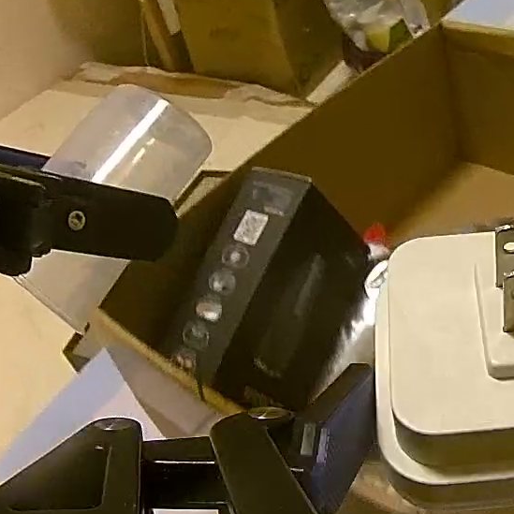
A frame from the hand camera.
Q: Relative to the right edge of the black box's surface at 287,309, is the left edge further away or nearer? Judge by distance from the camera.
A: Nearer
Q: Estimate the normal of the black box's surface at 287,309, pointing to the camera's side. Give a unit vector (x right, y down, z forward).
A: [0.67, 0.22, -0.71]
